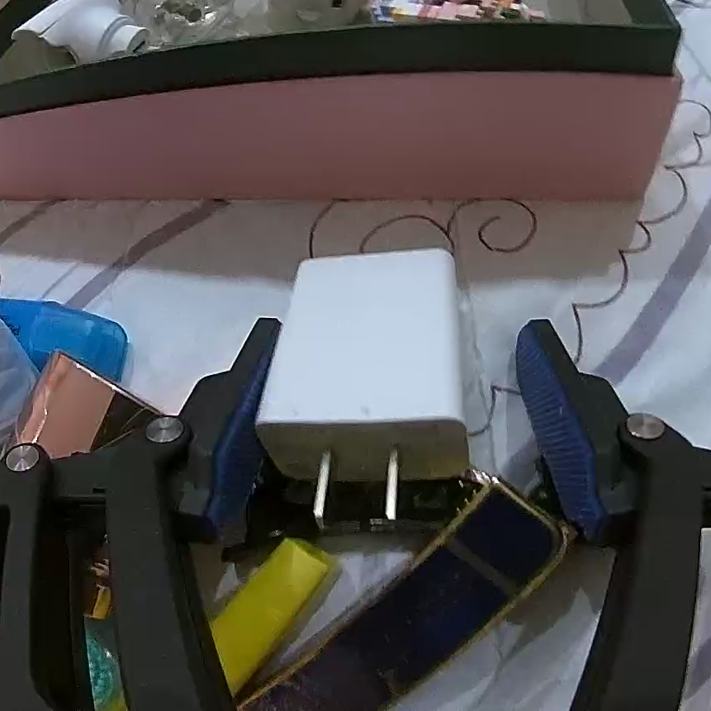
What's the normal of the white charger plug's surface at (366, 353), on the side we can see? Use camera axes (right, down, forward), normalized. (-0.16, -0.66, -0.73)
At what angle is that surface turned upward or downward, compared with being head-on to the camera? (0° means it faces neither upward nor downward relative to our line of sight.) 42 deg upward.
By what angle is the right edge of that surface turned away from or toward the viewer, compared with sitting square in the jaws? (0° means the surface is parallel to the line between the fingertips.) 6 deg toward the viewer.
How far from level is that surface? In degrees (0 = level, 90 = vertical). 21 deg.
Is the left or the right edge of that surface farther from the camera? The left edge.
